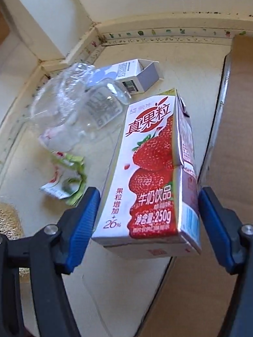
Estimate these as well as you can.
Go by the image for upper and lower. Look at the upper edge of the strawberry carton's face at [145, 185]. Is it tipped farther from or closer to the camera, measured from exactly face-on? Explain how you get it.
Normal (right, down, forward): (-0.45, -0.61, -0.65)
Result: farther from the camera
